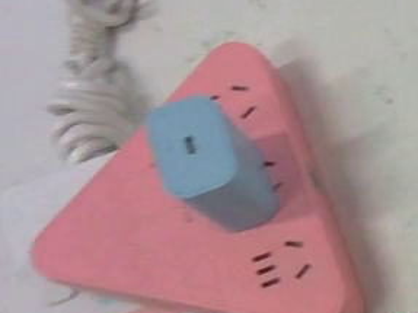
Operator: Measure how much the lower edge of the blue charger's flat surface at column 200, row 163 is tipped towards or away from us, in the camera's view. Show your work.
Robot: Normal (right, down, forward): x=-0.46, y=-0.38, z=-0.80
Result: towards by 25 deg
